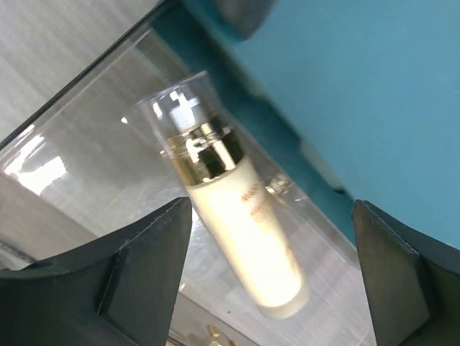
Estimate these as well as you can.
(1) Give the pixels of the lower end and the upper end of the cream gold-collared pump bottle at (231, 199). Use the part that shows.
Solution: (292, 314) and (171, 86)
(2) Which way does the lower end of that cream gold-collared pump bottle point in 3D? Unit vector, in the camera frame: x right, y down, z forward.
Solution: [0.44, 0.85, 0.28]
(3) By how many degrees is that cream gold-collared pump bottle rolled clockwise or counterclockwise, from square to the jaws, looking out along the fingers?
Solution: counterclockwise by 27°
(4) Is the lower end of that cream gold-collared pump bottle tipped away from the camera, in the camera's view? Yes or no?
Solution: yes
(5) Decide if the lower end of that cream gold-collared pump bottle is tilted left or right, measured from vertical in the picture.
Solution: right
